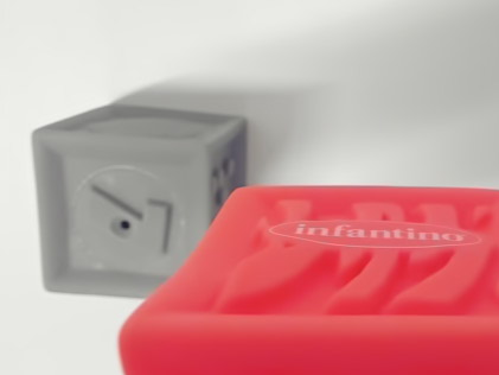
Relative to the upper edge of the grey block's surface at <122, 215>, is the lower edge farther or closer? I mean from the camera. Farther
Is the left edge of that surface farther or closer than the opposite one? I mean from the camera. Farther
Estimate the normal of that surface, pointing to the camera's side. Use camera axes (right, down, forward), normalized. x=-0.23, y=0.28, z=-0.93
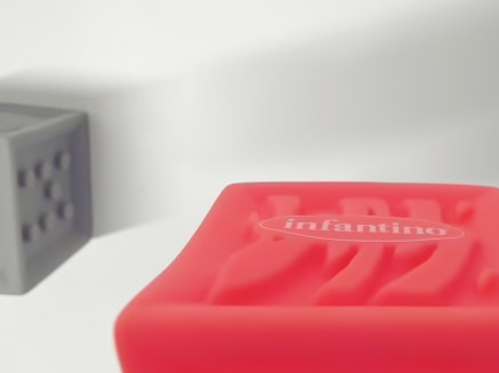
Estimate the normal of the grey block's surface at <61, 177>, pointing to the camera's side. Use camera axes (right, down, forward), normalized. x=0.98, y=0.10, z=-0.19
